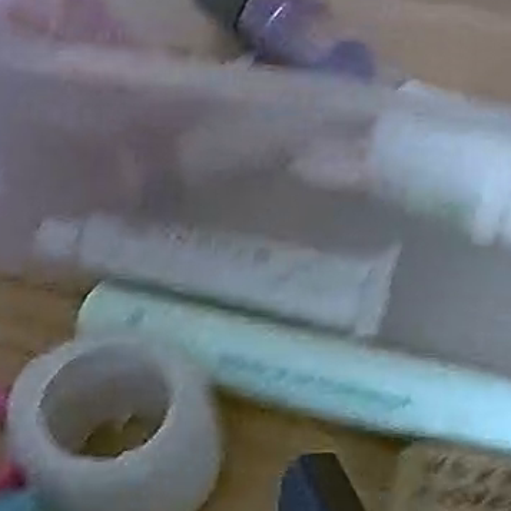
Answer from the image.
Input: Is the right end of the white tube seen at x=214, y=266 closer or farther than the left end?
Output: closer
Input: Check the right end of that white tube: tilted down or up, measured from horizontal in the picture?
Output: down
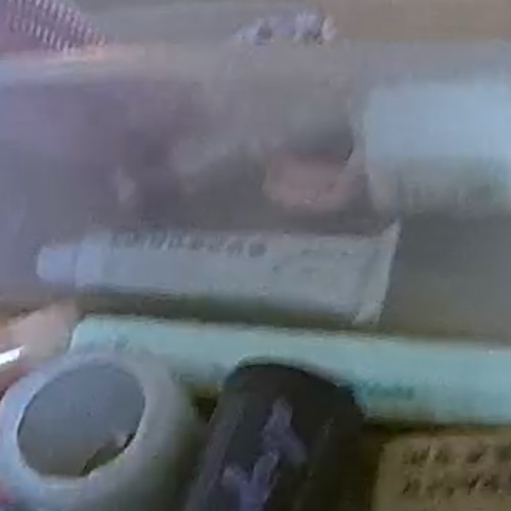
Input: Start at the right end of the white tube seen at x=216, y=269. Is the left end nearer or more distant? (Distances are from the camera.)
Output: more distant
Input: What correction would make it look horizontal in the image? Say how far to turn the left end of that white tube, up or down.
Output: turn it 4° down
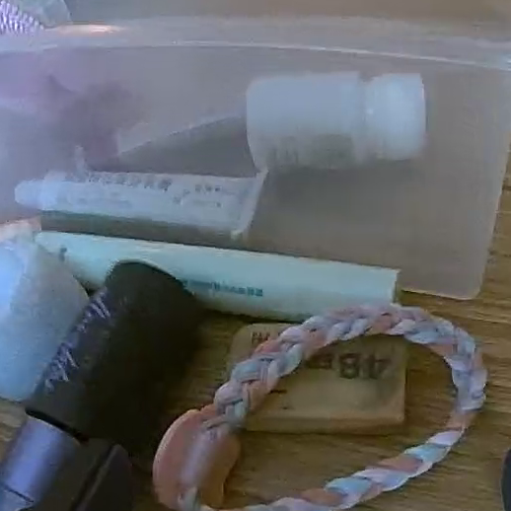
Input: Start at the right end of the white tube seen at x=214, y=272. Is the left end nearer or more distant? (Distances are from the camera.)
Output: more distant
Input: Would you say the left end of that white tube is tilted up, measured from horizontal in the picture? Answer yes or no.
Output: yes
